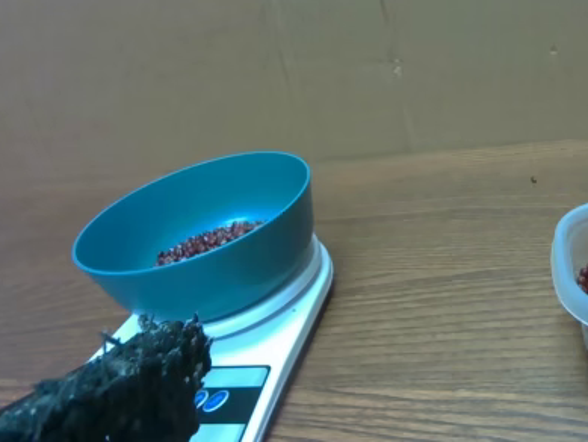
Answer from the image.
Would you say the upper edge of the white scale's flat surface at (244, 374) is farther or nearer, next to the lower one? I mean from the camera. Farther
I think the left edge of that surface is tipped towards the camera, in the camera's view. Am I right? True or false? False
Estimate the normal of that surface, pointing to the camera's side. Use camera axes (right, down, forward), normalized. (-0.31, -0.78, -0.54)
